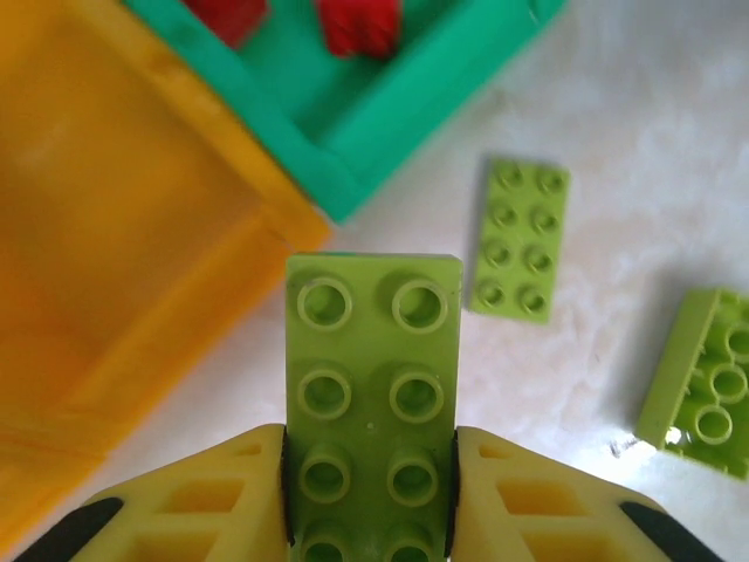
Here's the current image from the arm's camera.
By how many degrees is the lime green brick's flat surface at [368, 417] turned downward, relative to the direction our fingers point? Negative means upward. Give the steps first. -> Normal (right, down, forward): x=-0.02, y=0.04, z=-1.00
Fingers: x=-0.01, y=-0.43, z=0.90
Result: -23
